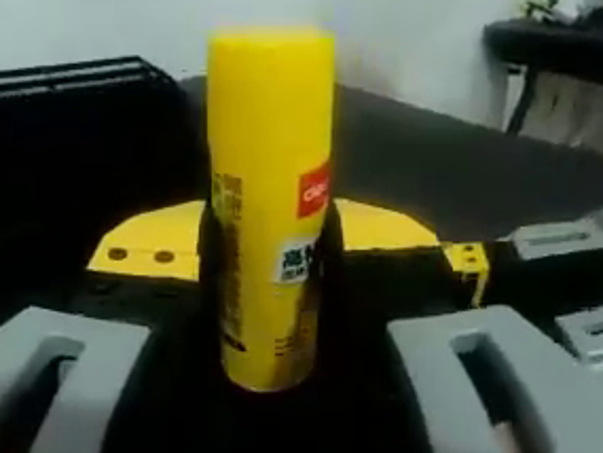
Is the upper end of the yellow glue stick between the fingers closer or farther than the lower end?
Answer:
Closer.
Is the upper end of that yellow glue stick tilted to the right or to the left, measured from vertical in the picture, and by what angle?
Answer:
Right by 1°.
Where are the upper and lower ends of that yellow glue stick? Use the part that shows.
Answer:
[275, 30] and [266, 390]
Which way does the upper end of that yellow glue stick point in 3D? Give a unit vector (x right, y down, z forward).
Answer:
[0.04, -0.86, -0.51]
